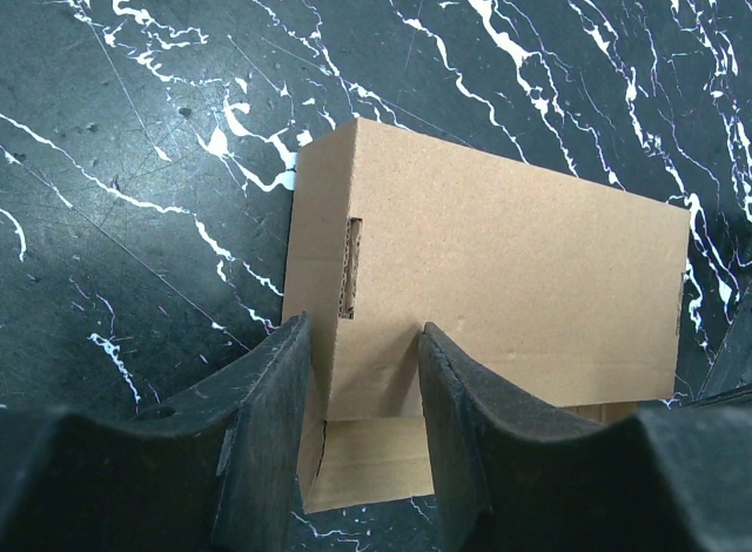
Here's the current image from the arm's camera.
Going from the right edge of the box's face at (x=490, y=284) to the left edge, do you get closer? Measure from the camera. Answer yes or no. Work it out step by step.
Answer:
Normal (right, down, forward): x=0.48, y=0.07, z=-0.87
Result: yes
